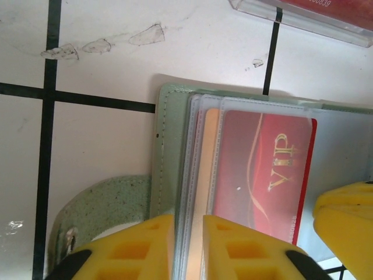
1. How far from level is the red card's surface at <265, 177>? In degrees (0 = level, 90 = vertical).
1°
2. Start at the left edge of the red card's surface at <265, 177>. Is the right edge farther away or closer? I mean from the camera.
farther away
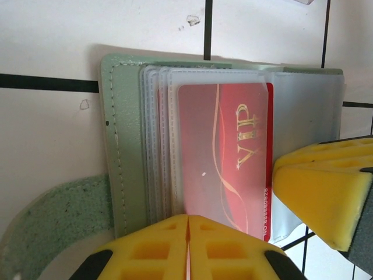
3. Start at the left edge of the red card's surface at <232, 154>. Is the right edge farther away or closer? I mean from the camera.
farther away
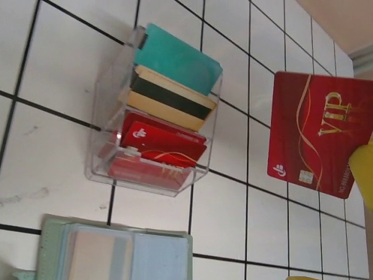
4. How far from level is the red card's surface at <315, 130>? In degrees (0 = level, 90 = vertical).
87°
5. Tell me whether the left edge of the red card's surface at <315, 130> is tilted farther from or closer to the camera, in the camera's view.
farther
